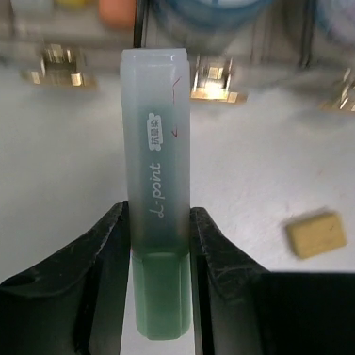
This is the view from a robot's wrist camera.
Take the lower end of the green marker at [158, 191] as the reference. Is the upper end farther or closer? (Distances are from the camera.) closer
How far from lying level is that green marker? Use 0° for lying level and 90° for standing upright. 14°
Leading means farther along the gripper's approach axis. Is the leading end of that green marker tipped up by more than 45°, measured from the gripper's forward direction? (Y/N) Y
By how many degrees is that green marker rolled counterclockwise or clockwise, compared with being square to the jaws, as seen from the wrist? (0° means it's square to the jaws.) counterclockwise by 1°
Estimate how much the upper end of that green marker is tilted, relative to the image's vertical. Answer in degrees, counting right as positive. -2
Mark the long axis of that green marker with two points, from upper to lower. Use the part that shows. [153, 49] and [163, 339]
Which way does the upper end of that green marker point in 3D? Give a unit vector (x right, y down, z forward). (-0.02, -0.95, -0.30)
